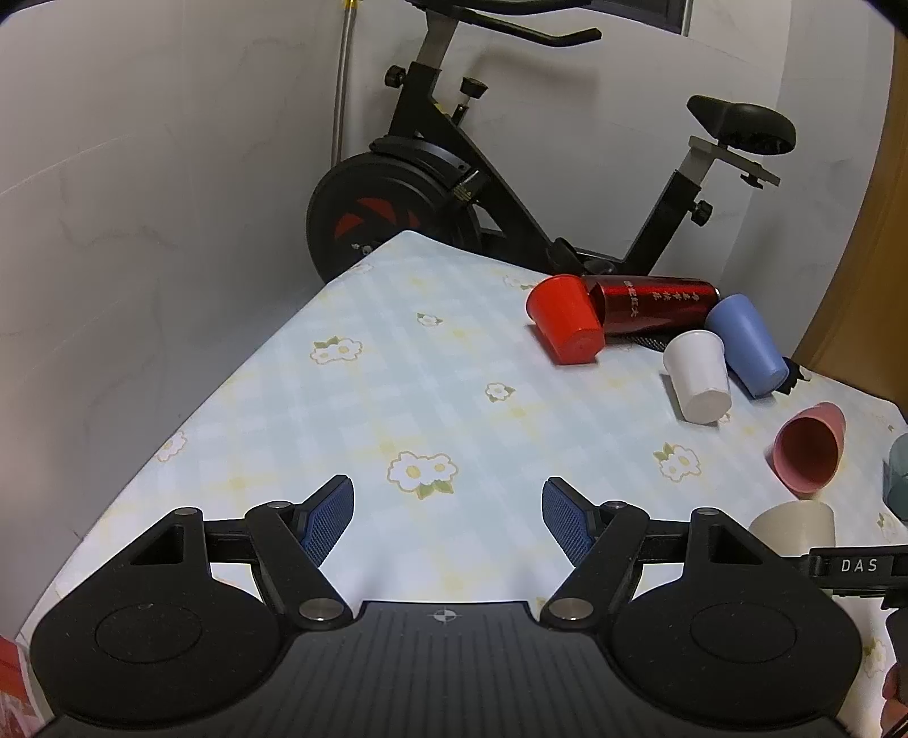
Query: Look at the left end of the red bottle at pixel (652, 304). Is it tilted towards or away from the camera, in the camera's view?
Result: Towards the camera
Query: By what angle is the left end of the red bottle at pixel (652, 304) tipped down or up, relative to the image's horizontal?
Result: 0°
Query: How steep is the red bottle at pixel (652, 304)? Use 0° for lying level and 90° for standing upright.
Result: 1°
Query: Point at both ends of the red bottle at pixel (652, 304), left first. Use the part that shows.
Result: (585, 305) and (719, 304)
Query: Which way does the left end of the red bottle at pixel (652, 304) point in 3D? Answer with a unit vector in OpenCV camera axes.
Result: [-0.97, 0.09, -0.24]
